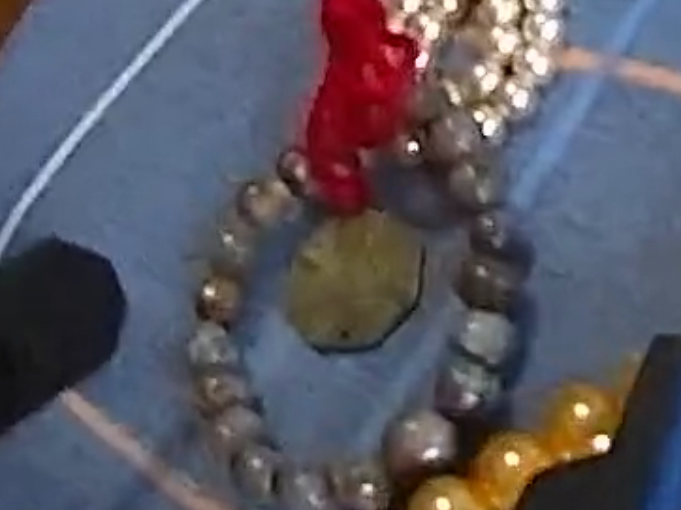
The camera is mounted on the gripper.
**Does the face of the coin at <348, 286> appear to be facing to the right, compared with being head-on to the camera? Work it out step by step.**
Normal (right, down, forward): (-0.42, -0.49, -0.77)
Result: nope

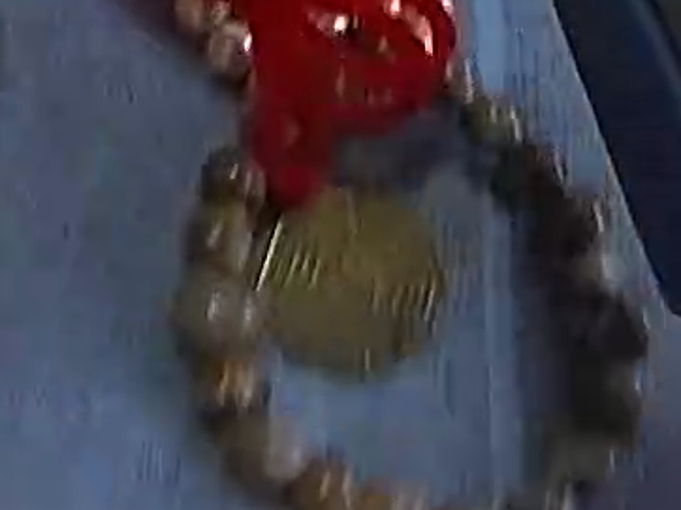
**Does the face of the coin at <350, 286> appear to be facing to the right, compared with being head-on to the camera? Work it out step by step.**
Normal (right, down, forward): (0.24, -0.22, -0.94)
Result: yep

